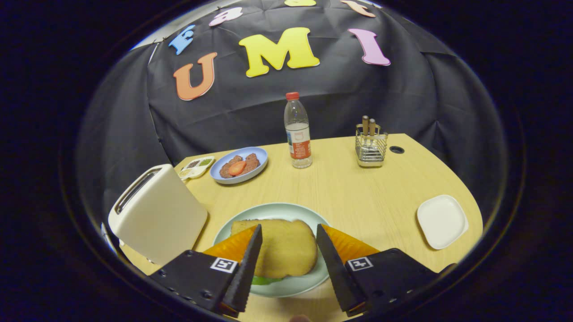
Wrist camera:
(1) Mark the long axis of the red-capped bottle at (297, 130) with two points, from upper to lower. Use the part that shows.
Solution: (291, 92) and (302, 168)
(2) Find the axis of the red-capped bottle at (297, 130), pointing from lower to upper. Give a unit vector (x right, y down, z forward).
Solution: (-0.15, -0.90, -0.41)
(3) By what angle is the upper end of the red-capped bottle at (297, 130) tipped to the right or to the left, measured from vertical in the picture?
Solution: left by 9 degrees
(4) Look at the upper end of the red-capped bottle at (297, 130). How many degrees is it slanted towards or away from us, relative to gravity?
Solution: away by 7 degrees
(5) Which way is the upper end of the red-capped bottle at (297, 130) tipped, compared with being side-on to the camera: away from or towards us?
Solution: towards
